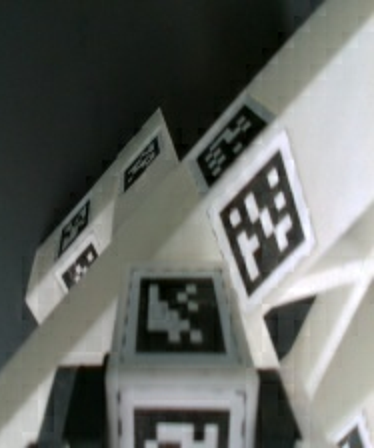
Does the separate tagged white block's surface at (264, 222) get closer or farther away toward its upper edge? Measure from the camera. closer
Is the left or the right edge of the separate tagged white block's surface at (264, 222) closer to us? left
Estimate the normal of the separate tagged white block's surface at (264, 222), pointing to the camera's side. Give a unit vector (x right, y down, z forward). x=0.16, y=0.35, z=-0.92
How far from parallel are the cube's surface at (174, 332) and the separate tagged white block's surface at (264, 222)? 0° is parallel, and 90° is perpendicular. 88°
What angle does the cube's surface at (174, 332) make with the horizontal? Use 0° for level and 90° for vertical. 89°
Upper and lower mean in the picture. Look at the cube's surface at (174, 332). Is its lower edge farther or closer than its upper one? closer
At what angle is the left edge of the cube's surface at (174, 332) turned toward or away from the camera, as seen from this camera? toward by 3°
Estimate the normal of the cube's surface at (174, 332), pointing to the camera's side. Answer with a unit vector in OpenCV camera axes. x=0.04, y=-0.92, z=-0.38
